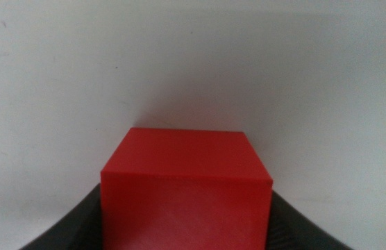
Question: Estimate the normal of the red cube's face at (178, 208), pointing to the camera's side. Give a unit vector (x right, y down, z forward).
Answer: (0.04, 0.23, -0.97)

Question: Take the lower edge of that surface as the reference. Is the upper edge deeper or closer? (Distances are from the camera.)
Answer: Closer.

